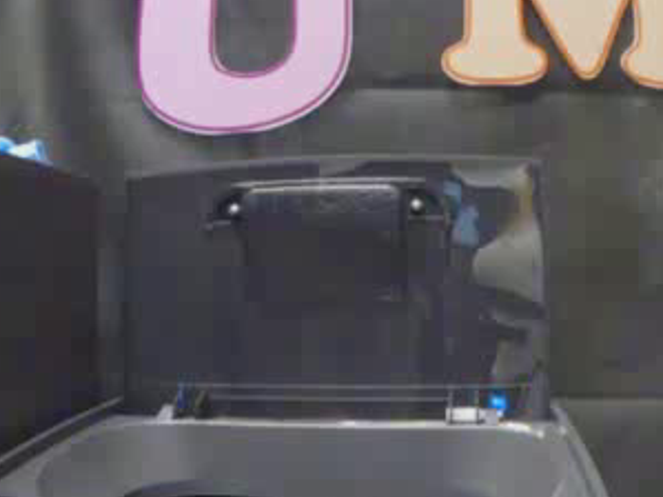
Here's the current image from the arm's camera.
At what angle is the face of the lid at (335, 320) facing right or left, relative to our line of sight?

10° left.

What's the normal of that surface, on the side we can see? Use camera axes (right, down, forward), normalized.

[-0.18, -0.07, -0.98]

